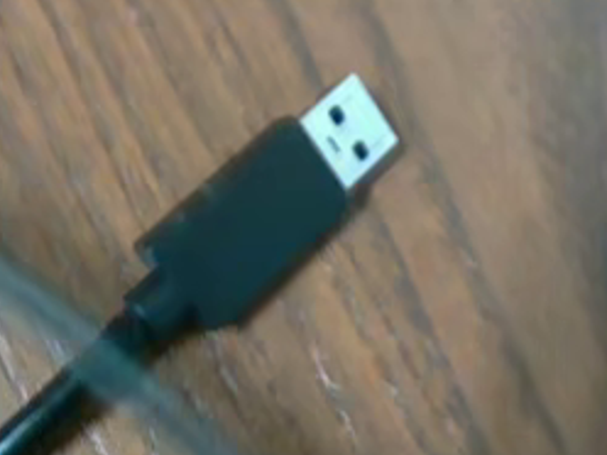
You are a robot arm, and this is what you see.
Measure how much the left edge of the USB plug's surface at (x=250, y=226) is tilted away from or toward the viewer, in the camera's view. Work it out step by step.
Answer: Normal (right, down, forward): x=0.25, y=-0.21, z=-0.94
Result: Toward by 11 deg.
